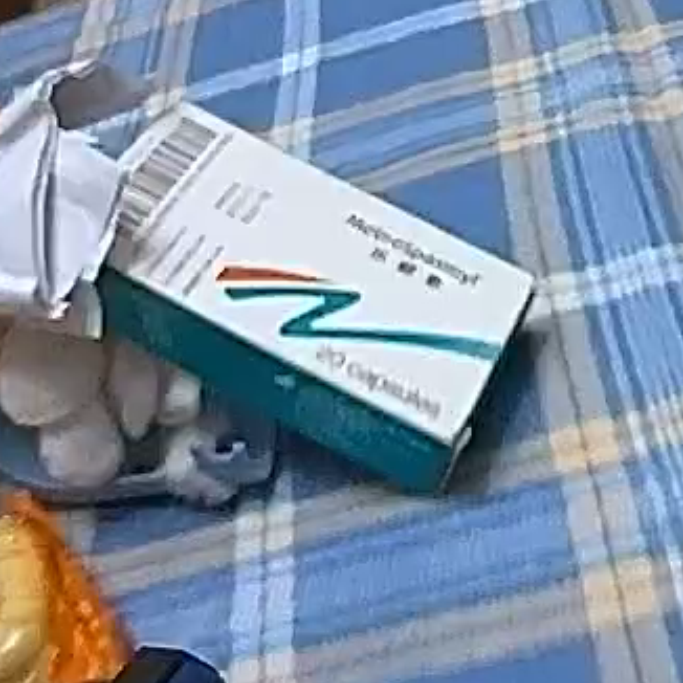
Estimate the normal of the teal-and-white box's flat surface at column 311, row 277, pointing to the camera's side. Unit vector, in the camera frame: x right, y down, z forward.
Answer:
x=0.18, y=-0.60, z=-0.78
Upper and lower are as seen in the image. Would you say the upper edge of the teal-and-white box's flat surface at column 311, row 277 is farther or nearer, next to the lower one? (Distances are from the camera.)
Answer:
farther
